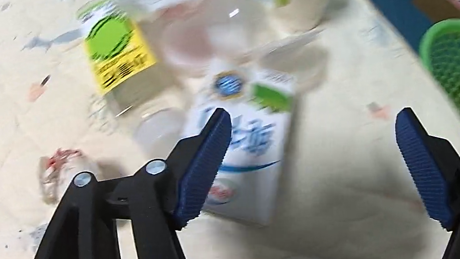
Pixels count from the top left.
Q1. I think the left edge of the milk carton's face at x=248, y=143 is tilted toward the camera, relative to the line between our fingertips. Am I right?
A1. Yep

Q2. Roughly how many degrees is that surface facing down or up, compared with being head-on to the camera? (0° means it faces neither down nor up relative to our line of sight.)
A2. 21 degrees up

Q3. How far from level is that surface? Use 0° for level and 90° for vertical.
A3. 2 degrees

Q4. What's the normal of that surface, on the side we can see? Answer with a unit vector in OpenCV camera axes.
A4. x=-0.02, y=-0.40, z=-0.92

